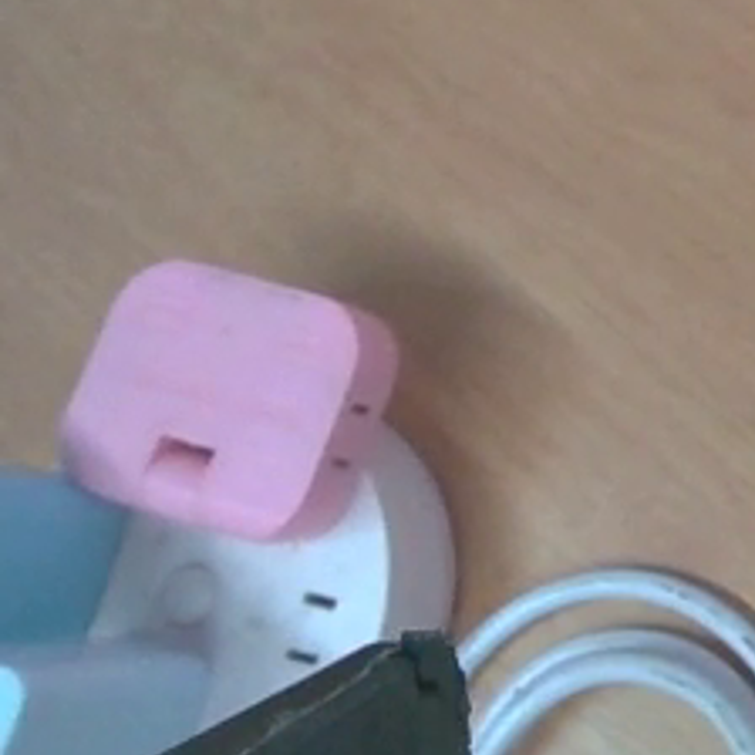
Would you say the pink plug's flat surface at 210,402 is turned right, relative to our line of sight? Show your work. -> Normal (right, down, forward): (-0.53, -0.16, -0.83)
Result: no
